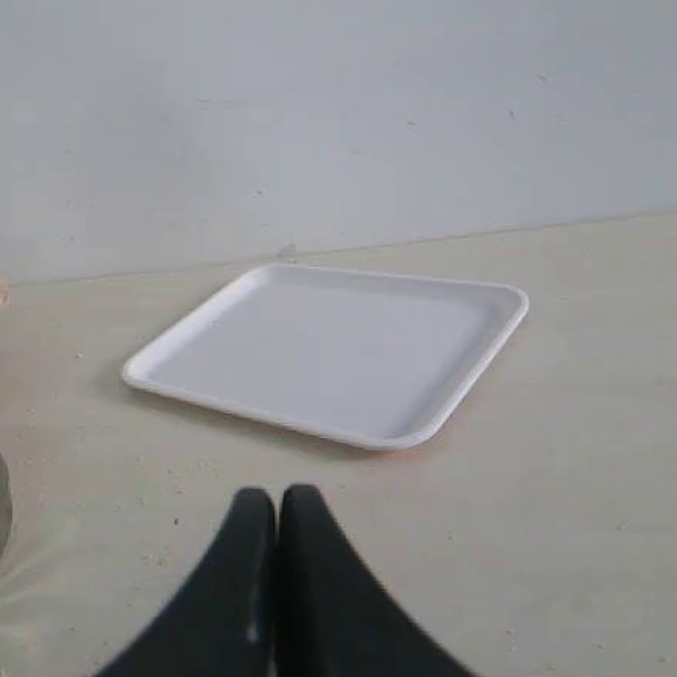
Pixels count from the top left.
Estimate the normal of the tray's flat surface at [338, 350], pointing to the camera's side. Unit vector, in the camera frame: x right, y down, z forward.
x=-0.19, y=-0.85, z=-0.50

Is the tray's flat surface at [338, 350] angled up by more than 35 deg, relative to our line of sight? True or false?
true

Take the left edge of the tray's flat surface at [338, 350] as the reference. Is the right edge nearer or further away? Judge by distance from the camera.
nearer

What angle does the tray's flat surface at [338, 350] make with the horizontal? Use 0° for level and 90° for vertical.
0 deg

